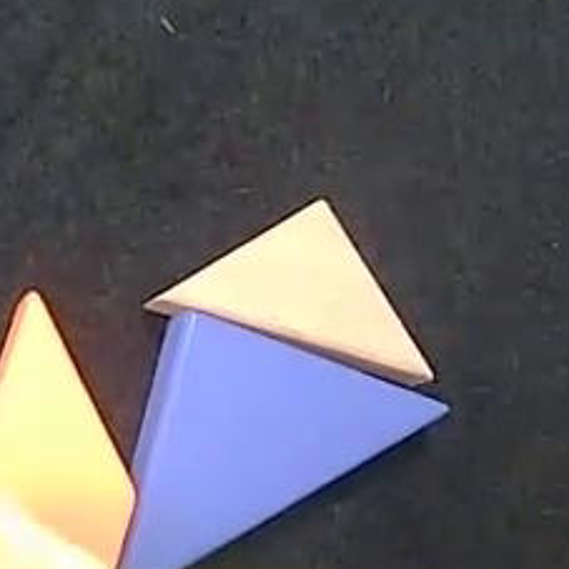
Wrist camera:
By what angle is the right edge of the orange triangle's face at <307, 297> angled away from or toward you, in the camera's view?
27° away
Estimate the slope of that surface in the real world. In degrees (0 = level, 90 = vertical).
3°
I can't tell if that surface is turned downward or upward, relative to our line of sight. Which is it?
up
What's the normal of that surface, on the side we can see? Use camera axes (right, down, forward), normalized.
x=0.43, y=-0.21, z=-0.88
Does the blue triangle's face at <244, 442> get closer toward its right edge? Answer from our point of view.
nope
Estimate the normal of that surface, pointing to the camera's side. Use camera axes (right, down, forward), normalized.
x=0.47, y=-0.23, z=-0.85
